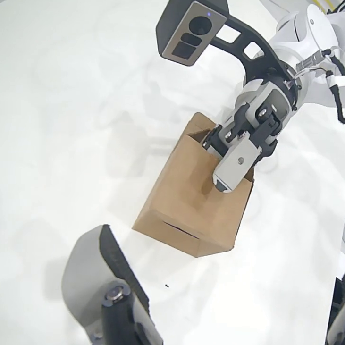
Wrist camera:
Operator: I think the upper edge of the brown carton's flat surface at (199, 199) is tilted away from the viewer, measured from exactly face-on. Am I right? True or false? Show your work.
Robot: Normal (right, down, forward): x=0.30, y=-0.33, z=-0.89
Result: True
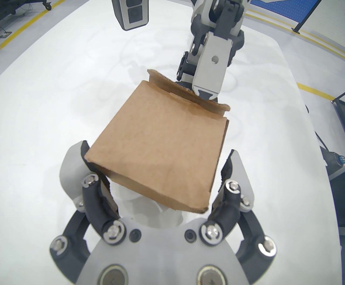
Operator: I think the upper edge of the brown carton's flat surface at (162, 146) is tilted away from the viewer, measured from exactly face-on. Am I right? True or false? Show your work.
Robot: Normal (right, down, forward): x=0.21, y=-0.46, z=-0.86
Result: True
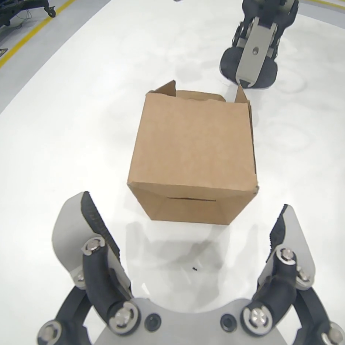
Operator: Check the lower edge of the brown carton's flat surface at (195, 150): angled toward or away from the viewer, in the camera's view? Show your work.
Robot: Normal (right, down, forward): x=-0.03, y=-0.50, z=-0.86
Result: Toward the viewer
